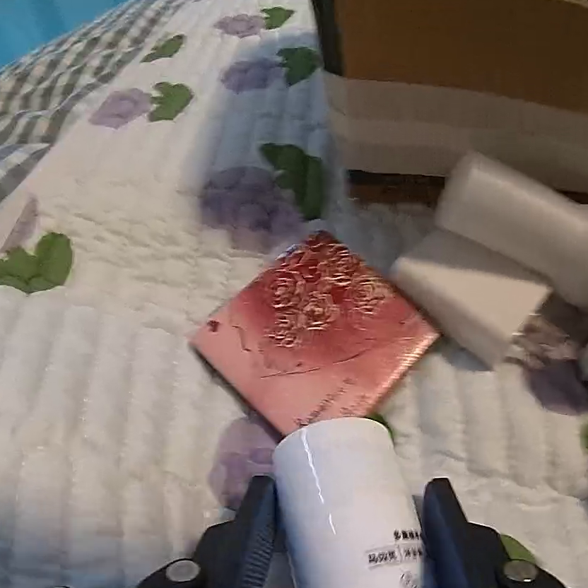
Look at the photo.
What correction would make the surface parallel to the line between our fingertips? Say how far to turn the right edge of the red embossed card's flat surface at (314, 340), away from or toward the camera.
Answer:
turn it toward the camera by 5 degrees
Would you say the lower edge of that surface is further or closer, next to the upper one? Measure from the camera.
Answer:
closer
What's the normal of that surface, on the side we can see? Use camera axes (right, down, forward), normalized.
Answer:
x=-0.01, y=-0.49, z=-0.87
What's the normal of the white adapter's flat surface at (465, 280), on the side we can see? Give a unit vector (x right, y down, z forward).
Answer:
x=-0.29, y=-0.38, z=-0.88
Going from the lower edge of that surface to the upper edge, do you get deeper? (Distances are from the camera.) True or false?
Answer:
true
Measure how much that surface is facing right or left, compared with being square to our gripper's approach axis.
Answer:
left by 12 degrees
